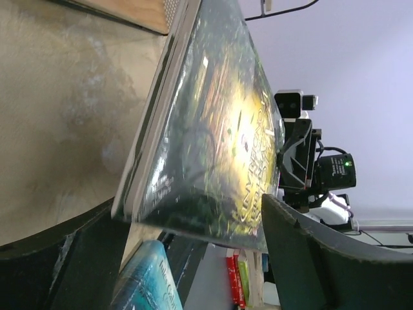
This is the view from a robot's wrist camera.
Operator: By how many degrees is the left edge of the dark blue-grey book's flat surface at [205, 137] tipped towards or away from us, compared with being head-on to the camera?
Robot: 61° towards us
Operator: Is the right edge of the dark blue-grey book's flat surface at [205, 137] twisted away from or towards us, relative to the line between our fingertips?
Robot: away from us
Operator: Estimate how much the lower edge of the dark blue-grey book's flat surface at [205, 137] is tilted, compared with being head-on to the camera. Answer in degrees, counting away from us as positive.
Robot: 1
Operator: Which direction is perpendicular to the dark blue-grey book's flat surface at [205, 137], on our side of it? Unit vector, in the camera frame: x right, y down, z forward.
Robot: (0.88, 0.04, -0.48)
